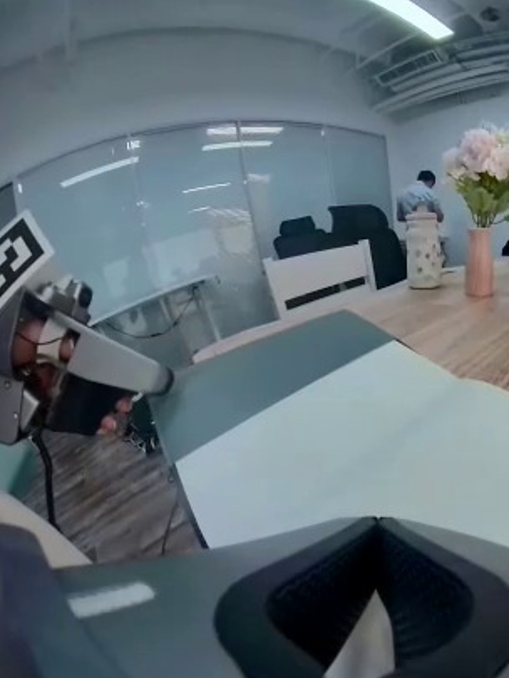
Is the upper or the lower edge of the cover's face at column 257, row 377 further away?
upper
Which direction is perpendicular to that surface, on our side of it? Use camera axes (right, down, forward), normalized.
[-0.26, -0.81, -0.53]
